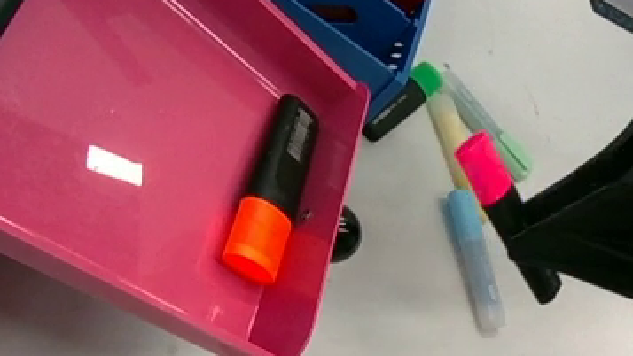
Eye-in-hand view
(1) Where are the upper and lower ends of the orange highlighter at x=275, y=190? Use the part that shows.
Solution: x=304, y=100 and x=246, y=280
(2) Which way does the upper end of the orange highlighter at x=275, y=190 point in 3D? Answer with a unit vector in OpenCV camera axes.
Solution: [0.22, -0.73, 0.65]
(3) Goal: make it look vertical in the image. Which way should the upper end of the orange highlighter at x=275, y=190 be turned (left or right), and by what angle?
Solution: Turn it left by 18 deg
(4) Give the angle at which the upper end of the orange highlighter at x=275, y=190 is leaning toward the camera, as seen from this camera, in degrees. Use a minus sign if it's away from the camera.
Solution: -39
